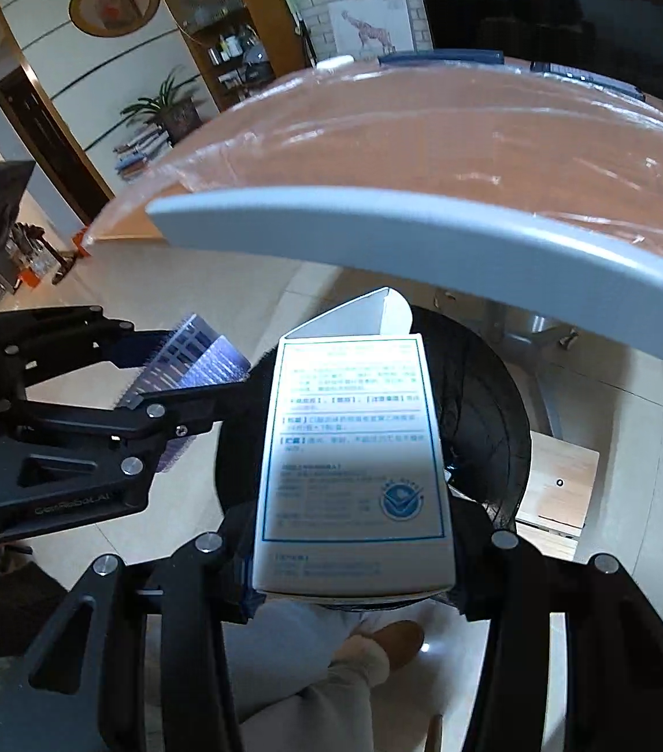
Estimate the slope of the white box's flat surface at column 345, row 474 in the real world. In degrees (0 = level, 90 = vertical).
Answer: 12 degrees.
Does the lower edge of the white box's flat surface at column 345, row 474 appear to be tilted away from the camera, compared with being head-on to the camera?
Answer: No.
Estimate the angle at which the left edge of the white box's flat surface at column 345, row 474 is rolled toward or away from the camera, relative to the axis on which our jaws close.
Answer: Away by 3 degrees.
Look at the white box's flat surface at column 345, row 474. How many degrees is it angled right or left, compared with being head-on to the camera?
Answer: Left by 5 degrees.
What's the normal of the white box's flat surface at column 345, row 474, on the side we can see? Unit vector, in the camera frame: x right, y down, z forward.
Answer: (-0.10, -0.59, -0.80)
